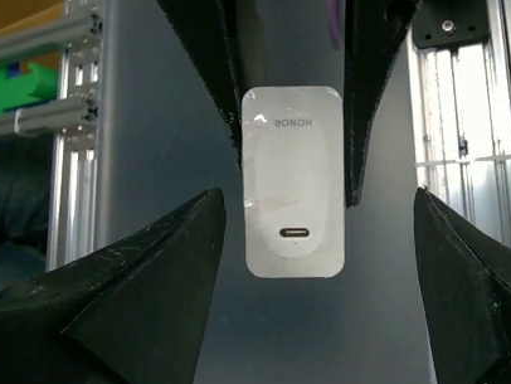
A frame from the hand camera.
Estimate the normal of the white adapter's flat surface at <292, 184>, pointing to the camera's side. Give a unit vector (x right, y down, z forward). (-0.14, 0.15, -0.98)
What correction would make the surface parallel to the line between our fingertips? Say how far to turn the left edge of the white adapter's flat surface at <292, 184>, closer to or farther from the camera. turn it 1 deg farther from the camera
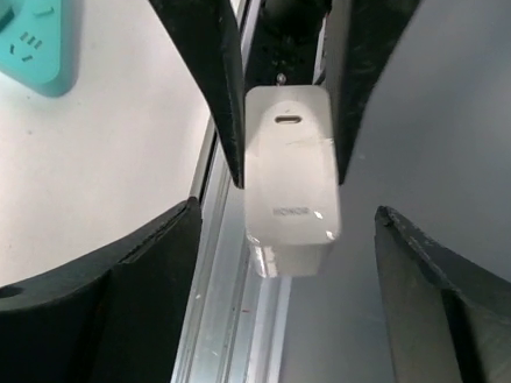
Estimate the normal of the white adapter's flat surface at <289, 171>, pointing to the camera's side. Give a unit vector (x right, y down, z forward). (-0.08, -0.35, -0.93)
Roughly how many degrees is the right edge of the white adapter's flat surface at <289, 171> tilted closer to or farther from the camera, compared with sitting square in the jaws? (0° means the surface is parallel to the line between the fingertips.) 2 deg farther from the camera
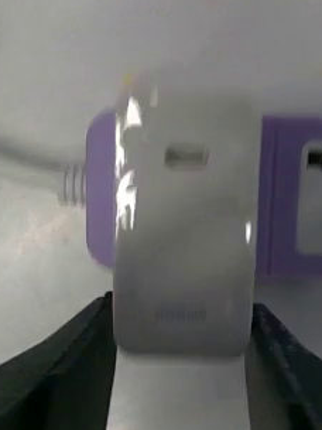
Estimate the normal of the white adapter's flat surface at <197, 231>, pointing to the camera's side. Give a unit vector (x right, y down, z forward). (0.02, 0.11, -0.99)
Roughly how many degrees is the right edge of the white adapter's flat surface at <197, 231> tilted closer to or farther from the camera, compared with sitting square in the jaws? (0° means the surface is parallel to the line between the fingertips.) 6 deg farther from the camera
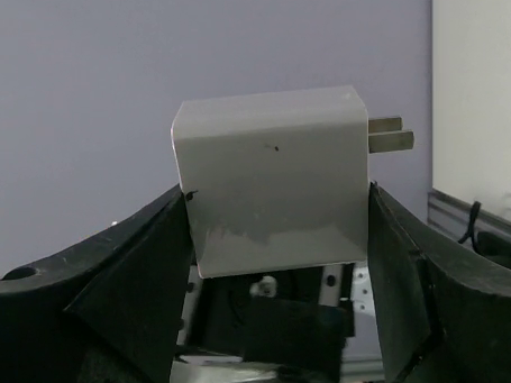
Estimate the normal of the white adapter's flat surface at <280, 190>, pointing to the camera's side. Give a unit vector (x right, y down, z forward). (-0.07, 0.50, -0.86)
